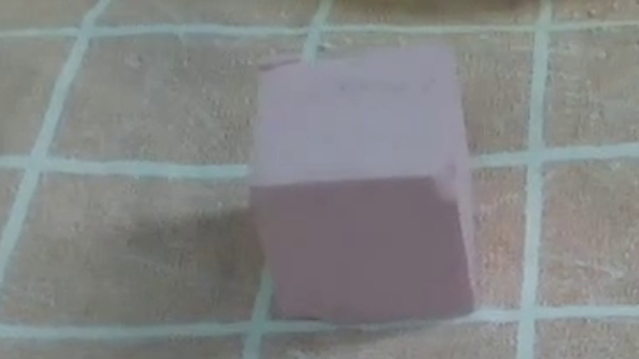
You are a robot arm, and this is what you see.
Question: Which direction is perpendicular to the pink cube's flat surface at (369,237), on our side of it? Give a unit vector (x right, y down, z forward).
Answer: (-0.11, 0.68, -0.72)

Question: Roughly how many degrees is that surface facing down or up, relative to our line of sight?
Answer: down by 45 degrees

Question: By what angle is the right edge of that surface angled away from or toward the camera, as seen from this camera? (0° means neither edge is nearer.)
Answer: toward the camera by 7 degrees

